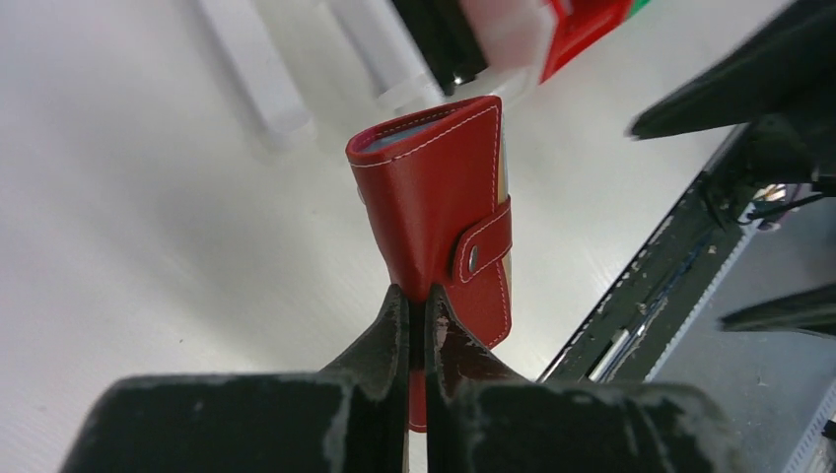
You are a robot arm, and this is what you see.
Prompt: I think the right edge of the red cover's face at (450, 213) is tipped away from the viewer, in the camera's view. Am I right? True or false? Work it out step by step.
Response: Normal (right, down, forward): (0.76, 0.23, -0.60)
Result: True

